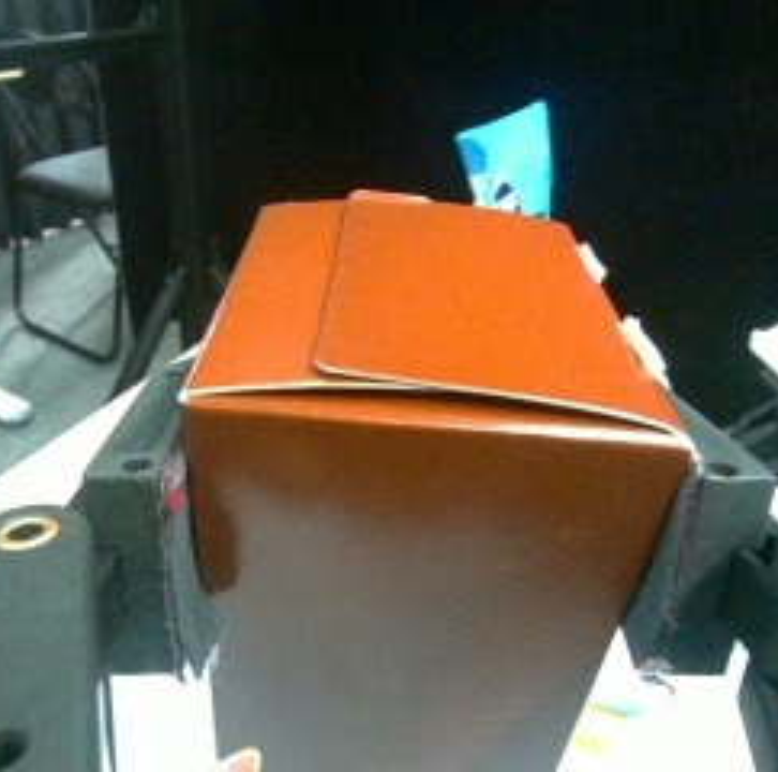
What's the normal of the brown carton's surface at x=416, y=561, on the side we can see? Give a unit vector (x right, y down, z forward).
[0.03, 0.49, -0.87]
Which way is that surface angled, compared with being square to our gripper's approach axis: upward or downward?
down
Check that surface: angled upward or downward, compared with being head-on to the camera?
down
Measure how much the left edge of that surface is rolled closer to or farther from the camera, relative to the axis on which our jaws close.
2 degrees farther
